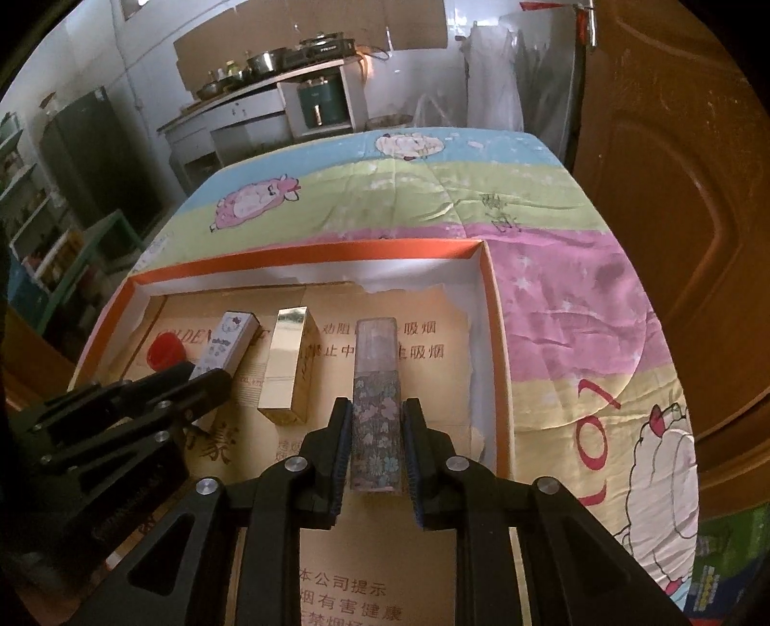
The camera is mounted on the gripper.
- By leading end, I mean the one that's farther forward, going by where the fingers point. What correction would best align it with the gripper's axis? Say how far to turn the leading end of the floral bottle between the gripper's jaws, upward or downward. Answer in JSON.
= {"turn": "down", "degrees": 37}
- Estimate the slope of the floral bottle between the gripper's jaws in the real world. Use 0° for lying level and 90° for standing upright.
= 3°
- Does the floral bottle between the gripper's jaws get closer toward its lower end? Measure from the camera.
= yep
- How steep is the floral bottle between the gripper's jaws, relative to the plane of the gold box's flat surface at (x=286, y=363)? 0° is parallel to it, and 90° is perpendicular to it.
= 1°
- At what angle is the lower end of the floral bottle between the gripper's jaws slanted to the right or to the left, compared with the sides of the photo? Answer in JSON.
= {"direction": "none", "degrees": 0}
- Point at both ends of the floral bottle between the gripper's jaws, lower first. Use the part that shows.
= (x=376, y=494) and (x=377, y=317)
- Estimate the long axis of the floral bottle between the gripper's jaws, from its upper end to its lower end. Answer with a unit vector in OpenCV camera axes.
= x=0.01, y=0.75, z=-0.66
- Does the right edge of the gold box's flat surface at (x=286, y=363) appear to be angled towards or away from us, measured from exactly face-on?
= towards
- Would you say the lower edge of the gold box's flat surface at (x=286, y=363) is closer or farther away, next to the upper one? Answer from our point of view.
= closer
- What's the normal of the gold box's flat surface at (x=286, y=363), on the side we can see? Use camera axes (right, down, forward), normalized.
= x=-0.13, y=-0.64, z=-0.76
